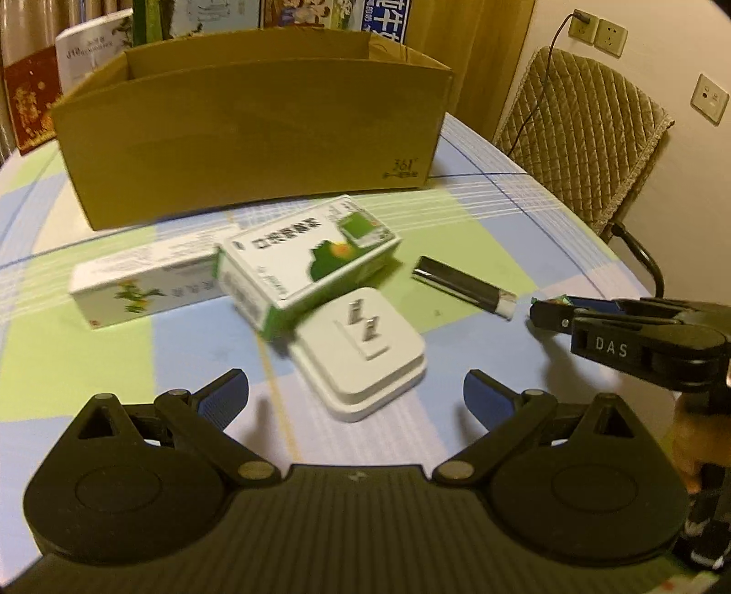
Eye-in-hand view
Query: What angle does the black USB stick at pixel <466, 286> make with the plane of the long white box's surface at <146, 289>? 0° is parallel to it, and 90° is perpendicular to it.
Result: 52 degrees
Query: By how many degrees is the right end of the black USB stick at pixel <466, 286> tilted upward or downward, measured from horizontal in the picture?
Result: Down by 25 degrees
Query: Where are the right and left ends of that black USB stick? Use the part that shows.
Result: <515, 310> and <415, 263>
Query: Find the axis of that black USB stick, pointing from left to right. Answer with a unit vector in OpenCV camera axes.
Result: [0.88, 0.42, -0.21]
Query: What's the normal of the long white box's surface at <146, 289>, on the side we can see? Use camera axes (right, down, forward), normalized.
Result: [0.44, 0.66, -0.61]
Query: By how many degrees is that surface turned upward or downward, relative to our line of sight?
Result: Down by 40 degrees
